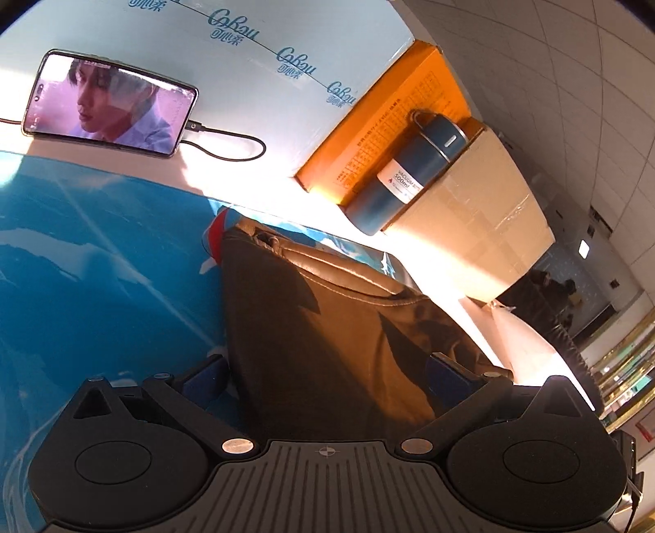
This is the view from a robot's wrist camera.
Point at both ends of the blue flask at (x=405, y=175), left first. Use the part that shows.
(x=355, y=226) and (x=456, y=125)
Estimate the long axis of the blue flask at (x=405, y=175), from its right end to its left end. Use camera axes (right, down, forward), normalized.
x=-0.63, y=0.64, z=0.44
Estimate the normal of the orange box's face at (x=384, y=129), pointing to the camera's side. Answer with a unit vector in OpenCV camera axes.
x=0.50, y=0.73, z=-0.46
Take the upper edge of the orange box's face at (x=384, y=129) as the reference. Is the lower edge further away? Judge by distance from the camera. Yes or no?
yes
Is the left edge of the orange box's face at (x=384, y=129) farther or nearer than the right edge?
nearer
